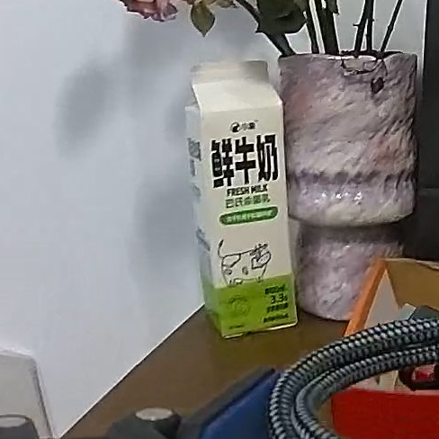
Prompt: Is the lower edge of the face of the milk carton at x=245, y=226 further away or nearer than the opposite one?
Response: further away

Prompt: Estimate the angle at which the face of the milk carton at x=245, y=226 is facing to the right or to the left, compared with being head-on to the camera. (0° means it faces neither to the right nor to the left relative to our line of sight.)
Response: 14 deg to the right

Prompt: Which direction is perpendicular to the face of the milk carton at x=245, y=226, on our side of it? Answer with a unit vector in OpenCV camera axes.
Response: (0.20, 0.21, -0.96)

